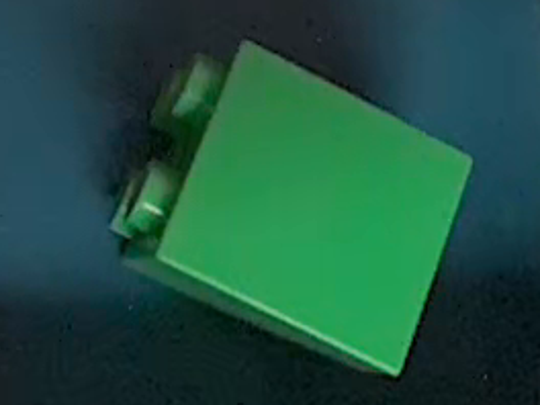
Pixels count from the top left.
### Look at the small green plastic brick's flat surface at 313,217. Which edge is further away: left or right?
the right edge

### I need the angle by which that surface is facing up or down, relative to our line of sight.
up by 2 degrees

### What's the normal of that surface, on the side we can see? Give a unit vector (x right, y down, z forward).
[0.25, -0.05, -0.97]

